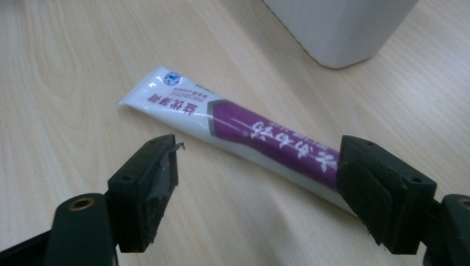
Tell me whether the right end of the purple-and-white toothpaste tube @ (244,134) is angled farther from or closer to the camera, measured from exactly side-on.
Closer to the camera.
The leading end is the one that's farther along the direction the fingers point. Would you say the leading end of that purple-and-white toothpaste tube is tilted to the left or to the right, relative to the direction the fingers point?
To the left.
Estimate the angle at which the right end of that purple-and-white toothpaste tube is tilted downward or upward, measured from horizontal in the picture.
27 degrees downward.
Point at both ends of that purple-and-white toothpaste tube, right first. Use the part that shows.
(361,192) and (131,77)
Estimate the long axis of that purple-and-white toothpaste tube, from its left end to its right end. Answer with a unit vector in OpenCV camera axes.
x=0.85, y=0.43, z=-0.30
